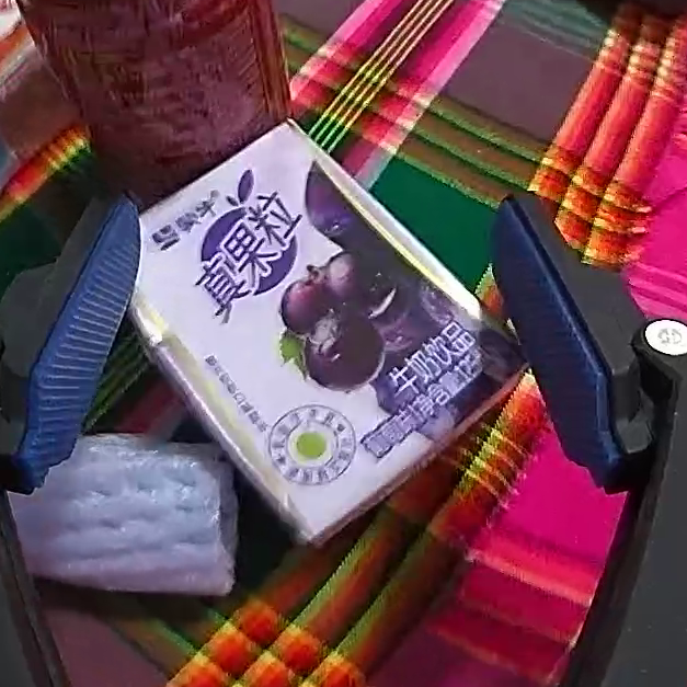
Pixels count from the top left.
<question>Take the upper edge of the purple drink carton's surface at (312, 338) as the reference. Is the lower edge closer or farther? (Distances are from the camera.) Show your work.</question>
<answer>Normal (right, down, forward): [-0.08, -0.31, -0.95]
Result: closer</answer>
